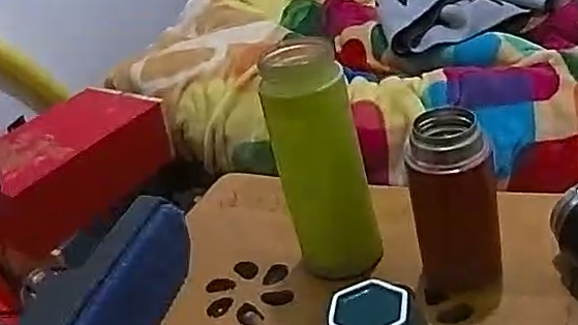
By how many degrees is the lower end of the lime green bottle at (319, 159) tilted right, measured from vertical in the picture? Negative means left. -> 15
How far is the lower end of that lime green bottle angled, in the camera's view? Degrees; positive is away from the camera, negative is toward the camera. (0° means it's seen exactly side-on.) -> 30
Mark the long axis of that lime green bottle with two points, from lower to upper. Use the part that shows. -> (353, 276) and (289, 40)
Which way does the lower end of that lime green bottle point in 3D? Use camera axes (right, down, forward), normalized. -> (0.24, 0.85, 0.47)
